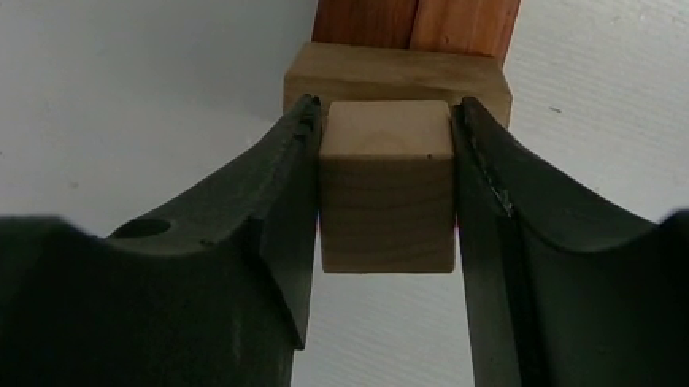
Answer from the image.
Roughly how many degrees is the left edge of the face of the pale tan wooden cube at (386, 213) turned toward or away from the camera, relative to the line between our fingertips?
4° away from the camera
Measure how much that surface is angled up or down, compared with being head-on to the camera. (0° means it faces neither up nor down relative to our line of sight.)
34° down
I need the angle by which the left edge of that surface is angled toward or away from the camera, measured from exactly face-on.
5° away from the camera
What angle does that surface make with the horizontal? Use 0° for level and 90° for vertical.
2°
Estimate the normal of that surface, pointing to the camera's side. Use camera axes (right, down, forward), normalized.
x=-0.13, y=0.54, z=-0.83
